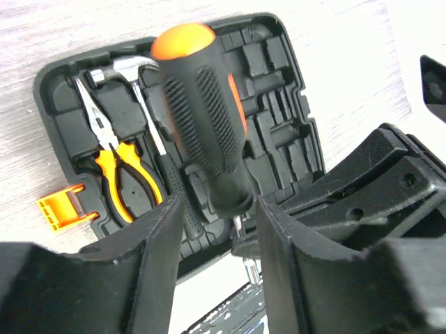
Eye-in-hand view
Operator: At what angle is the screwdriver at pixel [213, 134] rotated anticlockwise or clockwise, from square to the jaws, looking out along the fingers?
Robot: 12° anticlockwise
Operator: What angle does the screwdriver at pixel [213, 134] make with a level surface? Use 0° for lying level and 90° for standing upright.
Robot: 29°
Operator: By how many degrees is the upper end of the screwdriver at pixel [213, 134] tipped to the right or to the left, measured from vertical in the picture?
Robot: 16° to the left
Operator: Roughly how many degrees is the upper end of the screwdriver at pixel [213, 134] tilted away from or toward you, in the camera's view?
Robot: 42° toward me
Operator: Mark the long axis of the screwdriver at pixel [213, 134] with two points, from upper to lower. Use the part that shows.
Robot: [182, 24] and [242, 235]
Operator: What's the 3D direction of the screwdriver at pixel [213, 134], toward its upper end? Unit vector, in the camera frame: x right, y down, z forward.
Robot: x=-0.20, y=-0.71, z=-0.68
